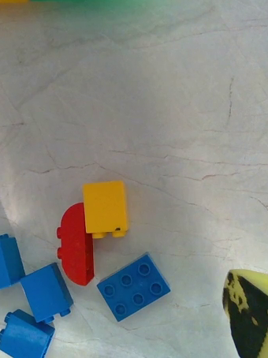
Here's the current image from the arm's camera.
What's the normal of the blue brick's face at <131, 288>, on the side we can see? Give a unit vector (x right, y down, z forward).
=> x=-0.05, y=-0.12, z=-0.99
